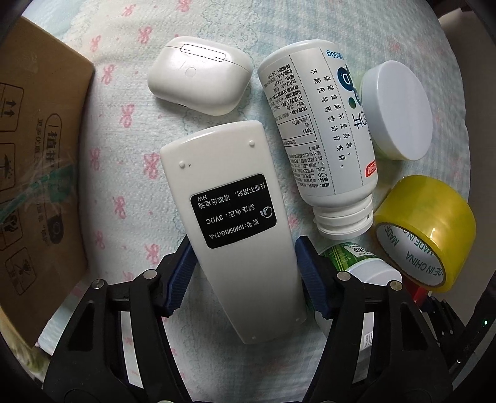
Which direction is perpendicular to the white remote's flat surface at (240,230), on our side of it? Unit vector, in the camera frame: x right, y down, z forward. [0.19, 0.19, -0.96]
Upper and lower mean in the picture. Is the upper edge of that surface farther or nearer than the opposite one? nearer
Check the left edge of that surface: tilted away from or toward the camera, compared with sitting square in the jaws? toward
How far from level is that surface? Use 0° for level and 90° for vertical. 5°
